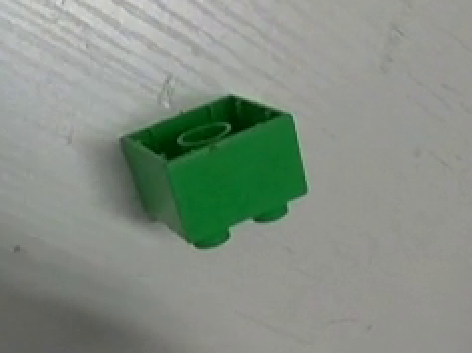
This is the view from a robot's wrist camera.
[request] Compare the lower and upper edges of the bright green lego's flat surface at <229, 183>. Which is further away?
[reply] The lower edge.
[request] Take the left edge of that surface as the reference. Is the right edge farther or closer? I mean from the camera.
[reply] Farther.
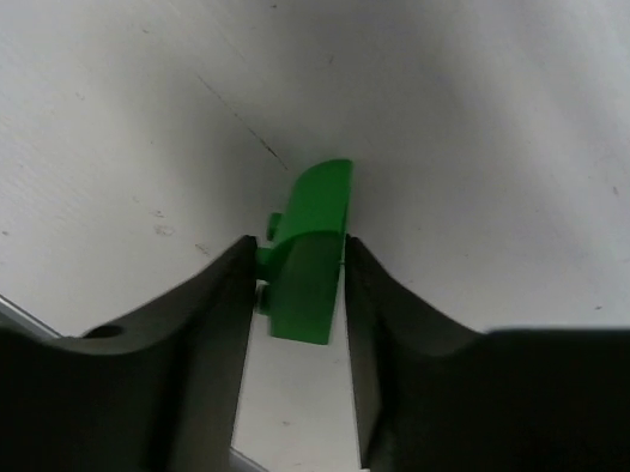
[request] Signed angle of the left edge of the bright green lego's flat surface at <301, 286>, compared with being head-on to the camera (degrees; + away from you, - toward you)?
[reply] 11
